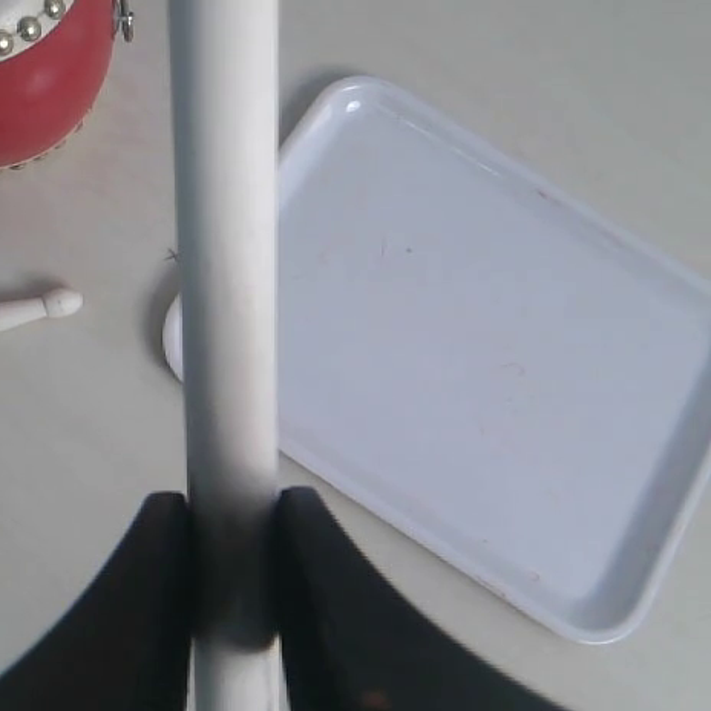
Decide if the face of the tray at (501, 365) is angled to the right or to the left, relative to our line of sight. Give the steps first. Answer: Normal (right, down, forward): x=0.26, y=-0.20, z=-0.94
Result: Right
